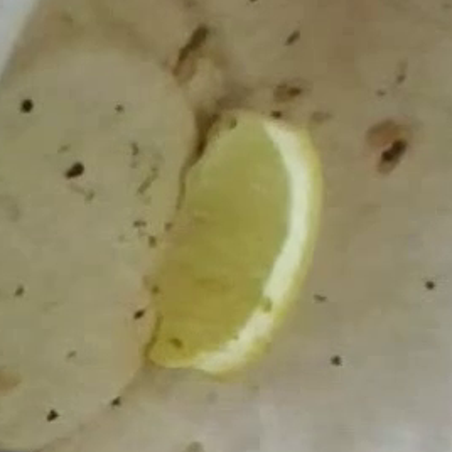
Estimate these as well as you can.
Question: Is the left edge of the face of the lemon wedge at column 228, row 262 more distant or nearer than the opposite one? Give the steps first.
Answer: Normal (right, down, forward): [-0.18, 0.10, -0.98]
Result: More distant

